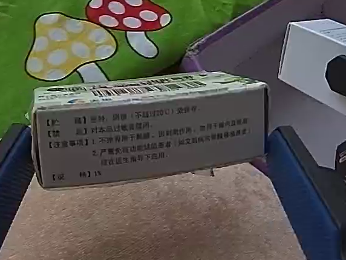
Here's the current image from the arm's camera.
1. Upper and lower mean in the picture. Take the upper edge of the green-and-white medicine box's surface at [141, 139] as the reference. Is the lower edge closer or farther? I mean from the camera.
Farther
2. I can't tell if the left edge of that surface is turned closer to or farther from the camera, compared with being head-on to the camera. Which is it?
Closer
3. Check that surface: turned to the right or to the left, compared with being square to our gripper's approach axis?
Right
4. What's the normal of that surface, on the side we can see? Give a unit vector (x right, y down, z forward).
(0.29, 0.21, -0.94)
